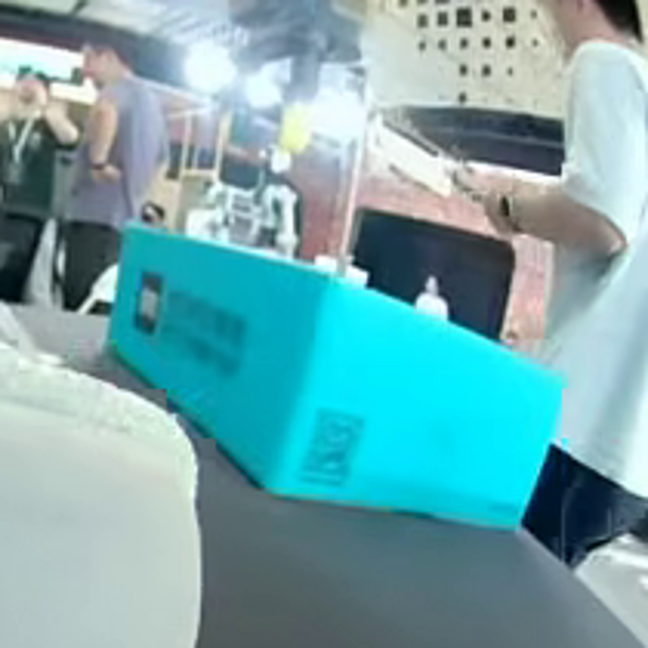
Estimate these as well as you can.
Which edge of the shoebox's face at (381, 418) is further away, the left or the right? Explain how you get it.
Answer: Normal (right, down, forward): (0.57, 0.23, -0.79)
Result: The right edge.
